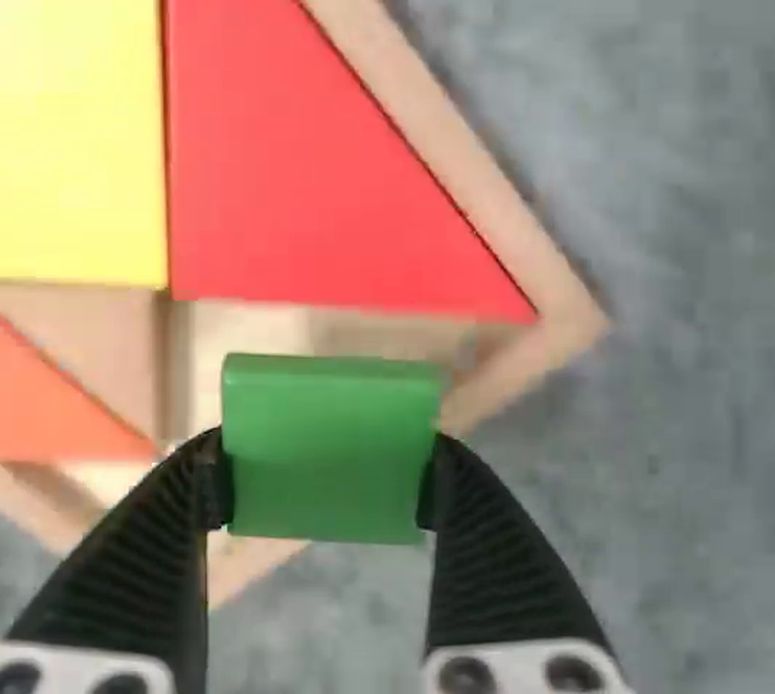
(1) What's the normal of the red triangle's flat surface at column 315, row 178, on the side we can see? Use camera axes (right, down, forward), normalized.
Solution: (0.10, 0.35, -0.93)
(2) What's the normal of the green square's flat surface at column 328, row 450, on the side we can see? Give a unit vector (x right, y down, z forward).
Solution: (0.05, 0.41, -0.91)
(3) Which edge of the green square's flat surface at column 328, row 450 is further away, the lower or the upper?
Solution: The lower edge
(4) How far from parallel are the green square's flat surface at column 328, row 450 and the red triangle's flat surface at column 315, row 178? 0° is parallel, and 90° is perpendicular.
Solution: 5°
